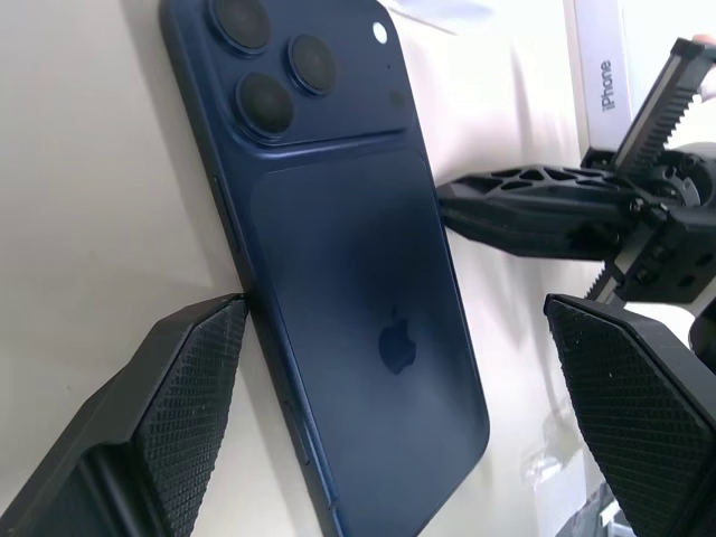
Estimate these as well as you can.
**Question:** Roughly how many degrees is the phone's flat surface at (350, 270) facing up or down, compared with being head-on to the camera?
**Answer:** Up by 3 degrees.

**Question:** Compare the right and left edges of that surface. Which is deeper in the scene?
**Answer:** Right.

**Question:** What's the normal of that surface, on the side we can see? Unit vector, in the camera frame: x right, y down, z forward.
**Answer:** (0.70, -0.04, -0.71)

